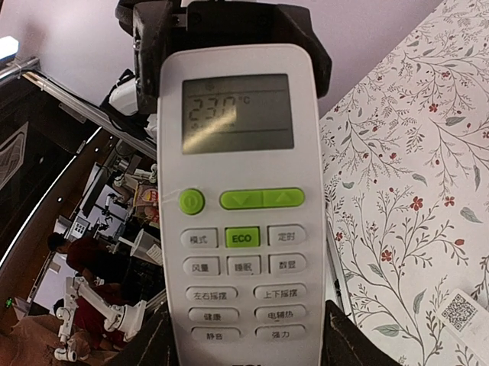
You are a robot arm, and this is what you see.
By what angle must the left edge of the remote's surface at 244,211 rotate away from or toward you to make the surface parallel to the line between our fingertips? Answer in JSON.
{"turn": "toward", "degrees": 2}
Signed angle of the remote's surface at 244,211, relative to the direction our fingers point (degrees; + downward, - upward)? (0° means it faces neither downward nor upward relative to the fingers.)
-28
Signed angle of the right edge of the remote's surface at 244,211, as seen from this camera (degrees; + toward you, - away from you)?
2
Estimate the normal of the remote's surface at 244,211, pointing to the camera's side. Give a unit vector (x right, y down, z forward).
(-0.04, -0.05, -1.00)
